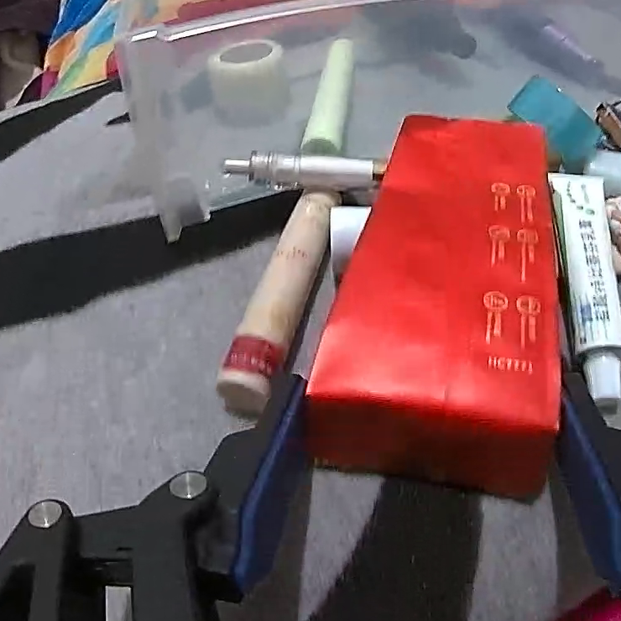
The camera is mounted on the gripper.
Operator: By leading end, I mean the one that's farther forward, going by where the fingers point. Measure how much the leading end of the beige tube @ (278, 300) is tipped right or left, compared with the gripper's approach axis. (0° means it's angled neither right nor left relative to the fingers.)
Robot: 8° right
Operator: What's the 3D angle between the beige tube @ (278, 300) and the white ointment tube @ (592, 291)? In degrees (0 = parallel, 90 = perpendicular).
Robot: 13°
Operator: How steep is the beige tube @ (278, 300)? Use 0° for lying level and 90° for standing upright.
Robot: 0°
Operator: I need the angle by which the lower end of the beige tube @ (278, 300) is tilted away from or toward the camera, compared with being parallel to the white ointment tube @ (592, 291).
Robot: 9° toward
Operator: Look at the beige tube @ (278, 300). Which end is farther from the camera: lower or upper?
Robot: upper
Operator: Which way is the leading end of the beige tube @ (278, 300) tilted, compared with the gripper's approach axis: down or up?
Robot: up
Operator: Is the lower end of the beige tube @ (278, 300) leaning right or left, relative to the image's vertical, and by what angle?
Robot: 22° left
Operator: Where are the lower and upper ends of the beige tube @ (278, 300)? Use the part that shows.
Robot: (235, 412) and (327, 189)
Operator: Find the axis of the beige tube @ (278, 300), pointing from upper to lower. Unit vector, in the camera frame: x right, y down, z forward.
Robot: [-0.27, 0.75, -0.60]
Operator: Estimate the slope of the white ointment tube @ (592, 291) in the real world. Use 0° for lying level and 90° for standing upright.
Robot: 11°
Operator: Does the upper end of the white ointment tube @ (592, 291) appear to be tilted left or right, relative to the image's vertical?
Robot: left
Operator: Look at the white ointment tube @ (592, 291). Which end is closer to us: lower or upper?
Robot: lower
